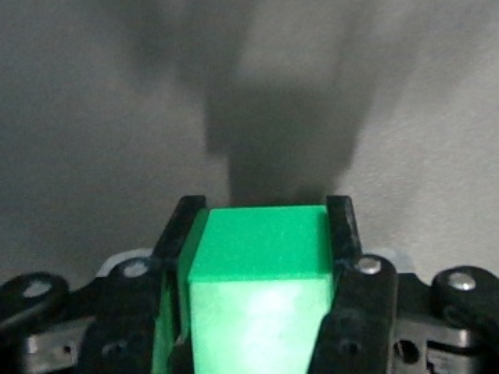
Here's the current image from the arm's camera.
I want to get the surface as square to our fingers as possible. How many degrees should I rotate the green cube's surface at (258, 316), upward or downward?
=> Turn it 3° up.
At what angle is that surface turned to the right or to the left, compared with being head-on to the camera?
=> 3° left.
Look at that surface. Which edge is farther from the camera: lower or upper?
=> Lower.
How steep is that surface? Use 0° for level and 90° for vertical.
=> 10°.
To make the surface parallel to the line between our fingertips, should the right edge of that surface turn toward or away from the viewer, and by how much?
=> Turn it 2° toward the viewer.
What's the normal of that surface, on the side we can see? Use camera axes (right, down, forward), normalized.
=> x=-0.06, y=0.39, z=-0.92
